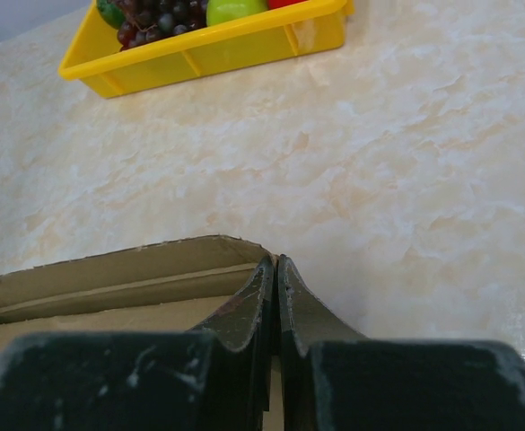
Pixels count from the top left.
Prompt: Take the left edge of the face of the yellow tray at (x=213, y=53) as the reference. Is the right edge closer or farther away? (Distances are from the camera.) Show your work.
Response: Normal (right, down, forward): x=-0.07, y=0.97, z=-0.24
Result: Closer.

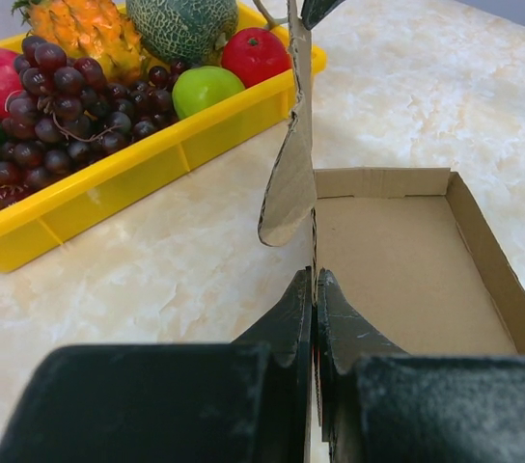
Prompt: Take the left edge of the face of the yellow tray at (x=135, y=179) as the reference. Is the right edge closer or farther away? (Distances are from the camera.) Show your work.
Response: Normal (right, down, forward): x=0.63, y=0.70, z=-0.33
Result: Farther away.

